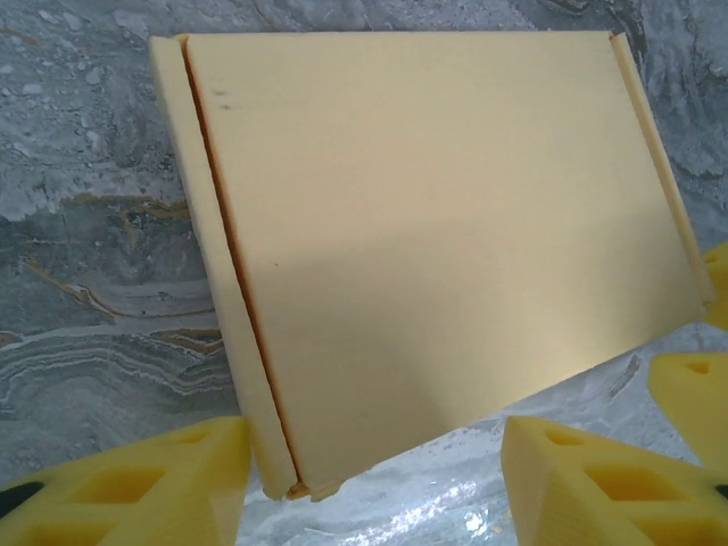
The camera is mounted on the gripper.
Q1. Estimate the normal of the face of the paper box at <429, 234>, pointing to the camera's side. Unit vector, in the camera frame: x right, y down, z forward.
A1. [0.34, -0.18, -0.92]

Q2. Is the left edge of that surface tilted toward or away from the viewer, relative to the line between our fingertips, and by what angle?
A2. 22° toward

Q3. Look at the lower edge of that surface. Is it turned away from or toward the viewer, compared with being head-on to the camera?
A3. toward

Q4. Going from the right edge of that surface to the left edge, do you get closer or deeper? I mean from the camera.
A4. closer

